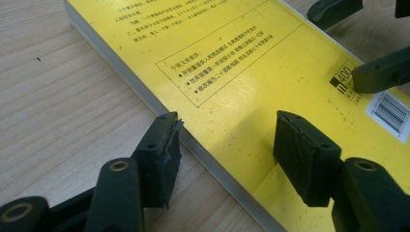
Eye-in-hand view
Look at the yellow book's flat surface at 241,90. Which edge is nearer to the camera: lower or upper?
Lower.
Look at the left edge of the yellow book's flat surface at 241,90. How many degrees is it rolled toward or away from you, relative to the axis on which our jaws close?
Toward by 13 degrees.
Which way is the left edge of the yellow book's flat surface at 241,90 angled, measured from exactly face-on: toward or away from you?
Toward.
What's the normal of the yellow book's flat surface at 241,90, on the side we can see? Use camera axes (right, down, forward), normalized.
[0.22, -0.45, -0.86]
